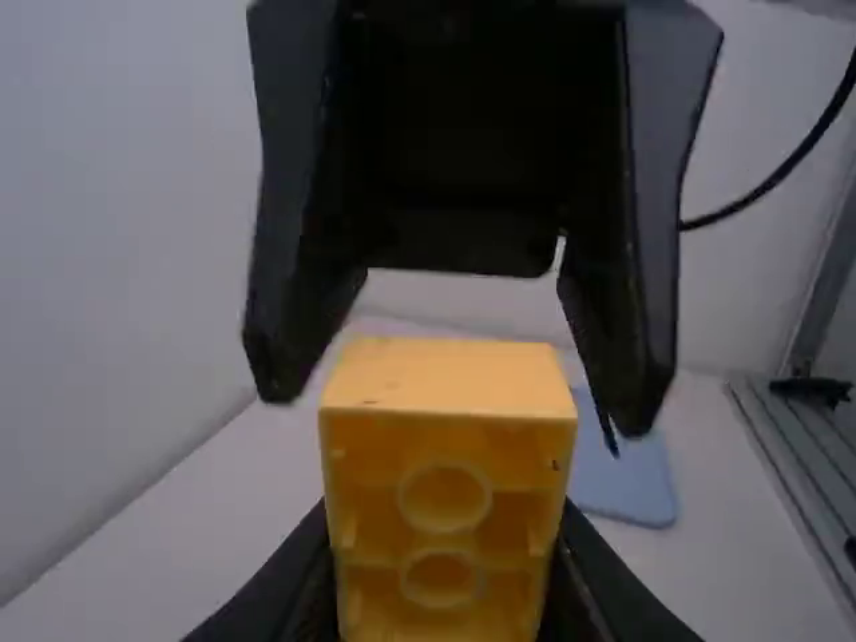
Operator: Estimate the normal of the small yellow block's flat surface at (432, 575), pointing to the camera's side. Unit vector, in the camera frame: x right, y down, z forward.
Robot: (-0.04, 0.36, -0.93)
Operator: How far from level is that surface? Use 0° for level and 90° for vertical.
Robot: 90°
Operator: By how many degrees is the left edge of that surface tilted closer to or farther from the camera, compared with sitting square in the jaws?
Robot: farther from the camera by 1°
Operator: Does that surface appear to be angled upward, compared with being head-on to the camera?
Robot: no
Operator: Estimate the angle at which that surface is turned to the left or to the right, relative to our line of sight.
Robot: to the left by 3°
